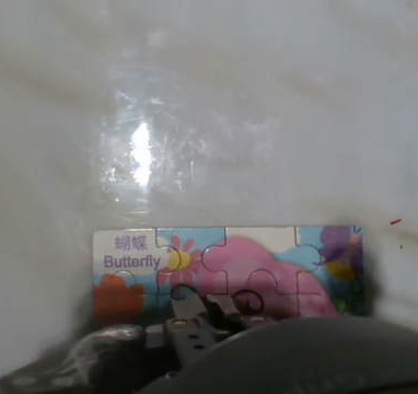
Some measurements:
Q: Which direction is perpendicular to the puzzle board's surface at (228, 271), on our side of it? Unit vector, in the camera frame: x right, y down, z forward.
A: x=0.16, y=-0.08, z=-0.98
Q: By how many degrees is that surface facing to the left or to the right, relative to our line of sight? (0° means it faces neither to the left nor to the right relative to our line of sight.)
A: 11° right.
